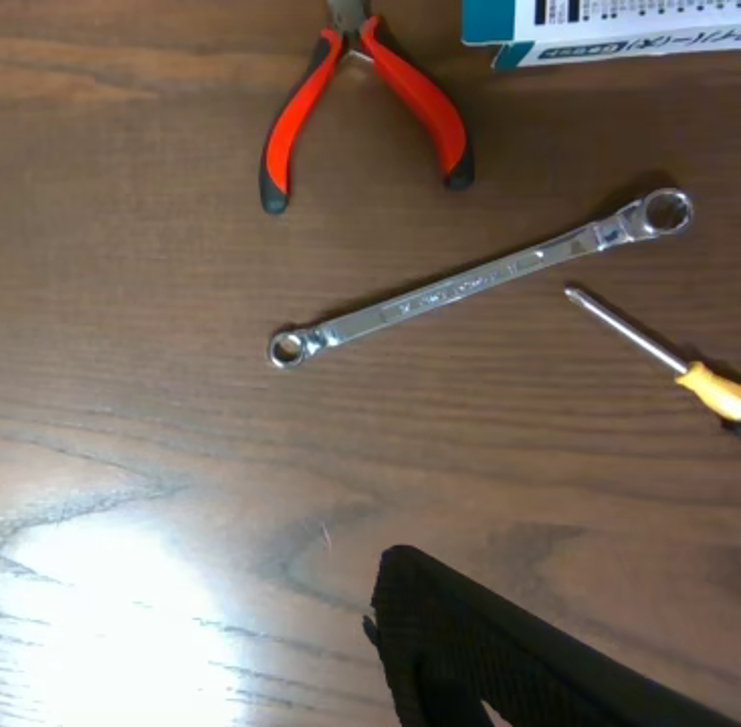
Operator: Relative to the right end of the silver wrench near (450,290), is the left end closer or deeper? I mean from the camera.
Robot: Closer.
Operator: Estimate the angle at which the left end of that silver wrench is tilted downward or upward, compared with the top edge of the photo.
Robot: Down by 20 degrees.
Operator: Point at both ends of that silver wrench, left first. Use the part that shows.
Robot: (269,357) and (691,203)
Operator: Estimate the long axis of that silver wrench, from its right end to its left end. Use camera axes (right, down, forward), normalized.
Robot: (-0.93, 0.35, -0.13)
